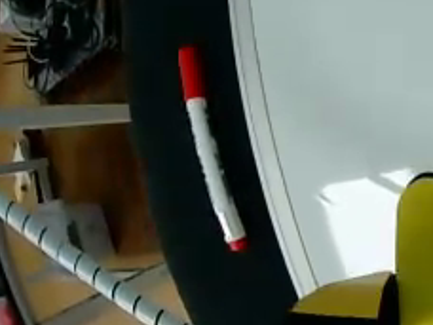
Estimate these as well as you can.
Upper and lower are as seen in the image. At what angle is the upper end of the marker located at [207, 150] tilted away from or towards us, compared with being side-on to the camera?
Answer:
6° away from us
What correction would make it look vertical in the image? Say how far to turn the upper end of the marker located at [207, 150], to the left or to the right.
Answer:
Turn it 15° to the right
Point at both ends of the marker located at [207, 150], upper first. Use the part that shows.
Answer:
[186, 46] and [240, 251]
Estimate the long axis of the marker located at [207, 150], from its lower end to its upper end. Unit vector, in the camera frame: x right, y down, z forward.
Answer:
(-0.27, -0.96, 0.07)
